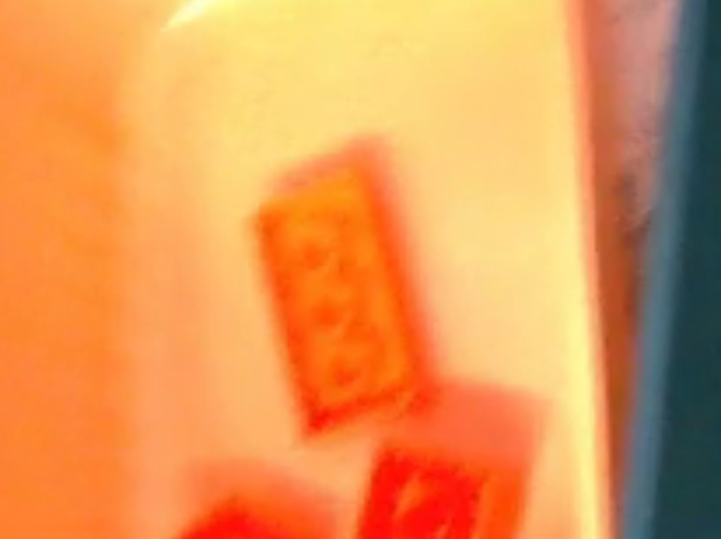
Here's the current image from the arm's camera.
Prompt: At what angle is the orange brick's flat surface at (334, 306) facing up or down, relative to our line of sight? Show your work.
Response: Normal (right, down, forward): x=-0.41, y=-0.24, z=-0.88
Result: up by 14°

